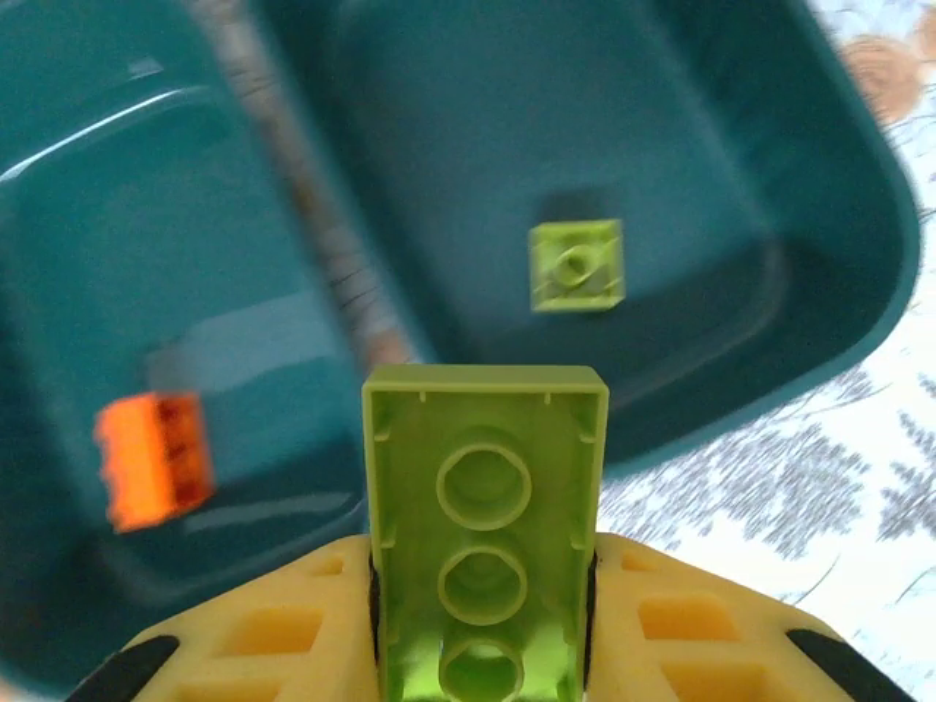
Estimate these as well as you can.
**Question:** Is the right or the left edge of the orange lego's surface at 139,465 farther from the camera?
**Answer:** Left.

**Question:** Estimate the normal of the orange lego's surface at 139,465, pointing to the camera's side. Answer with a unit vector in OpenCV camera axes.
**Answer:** (-0.08, -0.05, -1.00)

